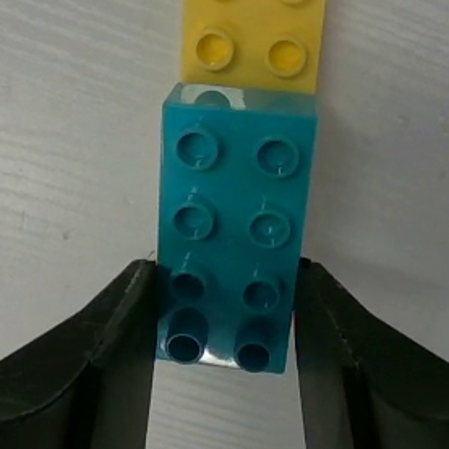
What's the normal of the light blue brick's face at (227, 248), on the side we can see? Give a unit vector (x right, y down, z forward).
x=-0.08, y=0.39, z=-0.92
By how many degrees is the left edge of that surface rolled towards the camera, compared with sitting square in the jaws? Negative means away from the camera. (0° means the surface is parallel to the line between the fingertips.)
-4
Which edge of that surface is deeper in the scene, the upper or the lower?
lower
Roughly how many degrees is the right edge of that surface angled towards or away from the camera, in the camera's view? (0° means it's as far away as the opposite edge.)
towards by 5°
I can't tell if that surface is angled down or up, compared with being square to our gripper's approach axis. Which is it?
up
